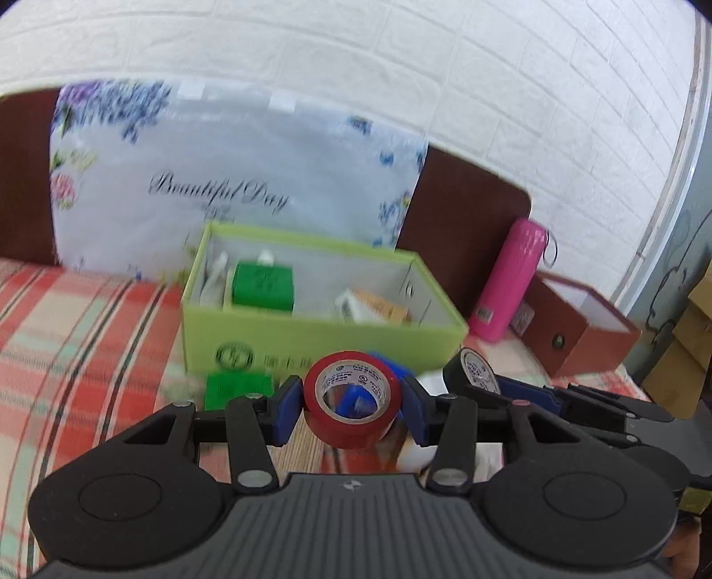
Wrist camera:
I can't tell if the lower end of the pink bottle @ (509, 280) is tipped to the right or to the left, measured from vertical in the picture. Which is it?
To the left.

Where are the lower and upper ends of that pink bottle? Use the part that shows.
(479, 337) and (536, 222)

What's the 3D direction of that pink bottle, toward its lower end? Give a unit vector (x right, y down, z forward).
x=-0.37, y=0.88, z=0.29

